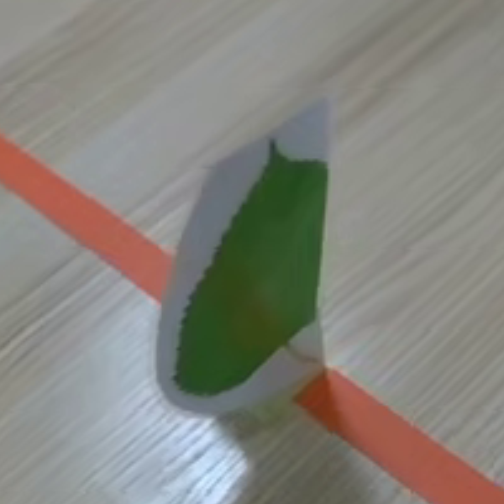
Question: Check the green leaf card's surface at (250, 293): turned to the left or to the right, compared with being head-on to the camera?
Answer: Right.

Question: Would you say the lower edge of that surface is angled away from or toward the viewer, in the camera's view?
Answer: Away.

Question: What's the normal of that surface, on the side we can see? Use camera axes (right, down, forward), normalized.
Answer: (0.60, 0.61, -0.52)

